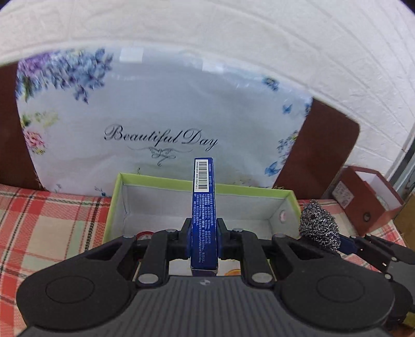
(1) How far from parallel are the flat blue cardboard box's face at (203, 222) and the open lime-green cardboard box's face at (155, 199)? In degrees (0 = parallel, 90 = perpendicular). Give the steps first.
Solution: Normal (right, down, forward): [-0.08, -0.70, -0.71]
Other normal: [0.09, 0.62, -0.78]
Result: 83 deg.
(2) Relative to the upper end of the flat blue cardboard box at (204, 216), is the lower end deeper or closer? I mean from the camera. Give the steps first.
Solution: Ends: lower (204, 275); upper (204, 157)
Axis, upper to lower (right, down, forward): [0.01, 0.71, -0.70]
Result: Closer.
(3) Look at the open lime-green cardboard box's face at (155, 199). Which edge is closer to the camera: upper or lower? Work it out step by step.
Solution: Normal (right, down, forward): [0.09, 0.62, -0.78]
Result: Upper.
